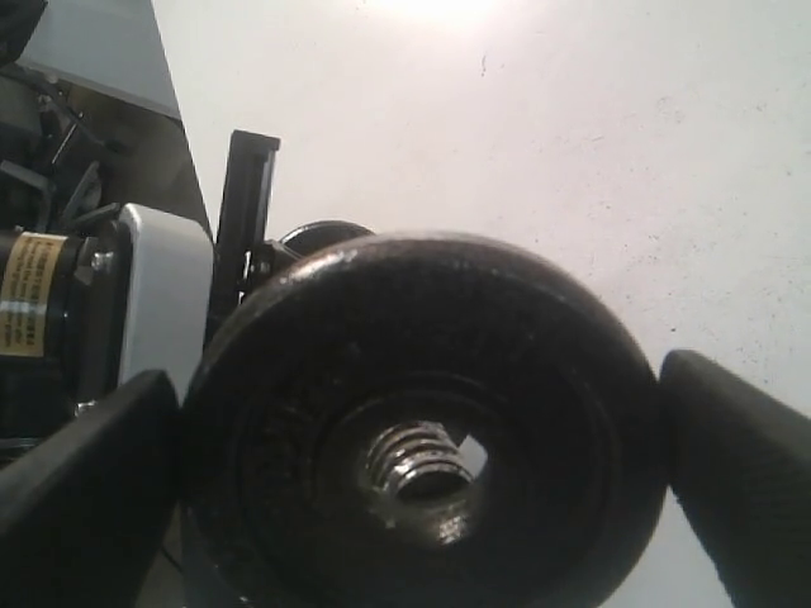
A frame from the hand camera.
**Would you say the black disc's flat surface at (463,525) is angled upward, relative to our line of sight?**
No.

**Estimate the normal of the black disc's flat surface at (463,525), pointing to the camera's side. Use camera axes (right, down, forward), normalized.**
x=0.01, y=0.22, z=-0.98

